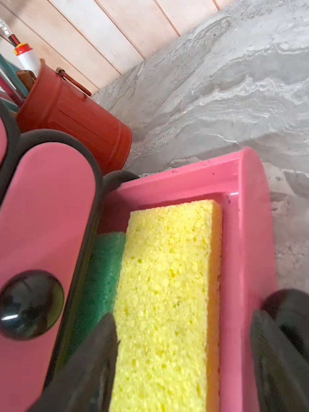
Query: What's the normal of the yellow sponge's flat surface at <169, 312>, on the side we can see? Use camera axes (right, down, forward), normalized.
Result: (-0.62, -0.36, -0.70)
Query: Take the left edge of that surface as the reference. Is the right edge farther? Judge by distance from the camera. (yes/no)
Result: no
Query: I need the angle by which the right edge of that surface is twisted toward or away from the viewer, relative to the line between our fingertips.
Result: 31 degrees toward
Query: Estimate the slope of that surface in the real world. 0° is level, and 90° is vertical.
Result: 6 degrees
